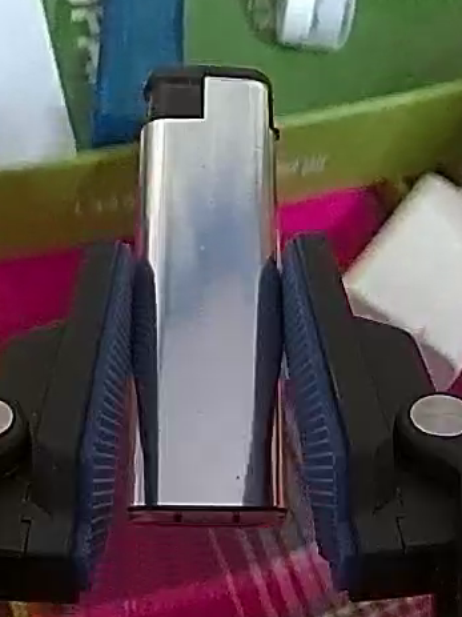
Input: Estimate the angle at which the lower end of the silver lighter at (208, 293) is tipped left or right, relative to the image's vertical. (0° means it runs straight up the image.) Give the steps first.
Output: Ends: lower (198, 519); upper (216, 66)
Result: left by 2°
